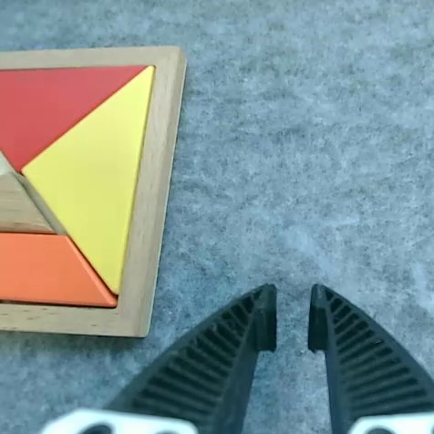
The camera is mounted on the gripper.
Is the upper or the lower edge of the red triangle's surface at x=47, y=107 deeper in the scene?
Upper
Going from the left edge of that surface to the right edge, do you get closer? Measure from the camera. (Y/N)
Y
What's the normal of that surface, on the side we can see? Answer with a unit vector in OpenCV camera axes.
x=-0.28, y=-0.30, z=-0.91
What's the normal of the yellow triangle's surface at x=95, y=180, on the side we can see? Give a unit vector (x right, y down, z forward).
x=-0.27, y=-0.30, z=-0.92
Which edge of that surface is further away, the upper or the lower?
Upper
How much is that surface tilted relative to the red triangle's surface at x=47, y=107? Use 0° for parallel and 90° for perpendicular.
1°
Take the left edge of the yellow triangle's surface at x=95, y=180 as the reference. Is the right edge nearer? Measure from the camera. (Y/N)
Y
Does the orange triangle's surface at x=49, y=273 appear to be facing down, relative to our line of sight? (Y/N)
N
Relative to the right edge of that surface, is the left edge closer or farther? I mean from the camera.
Farther
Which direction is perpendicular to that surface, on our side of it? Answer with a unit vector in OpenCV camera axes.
x=-0.28, y=-0.28, z=-0.92
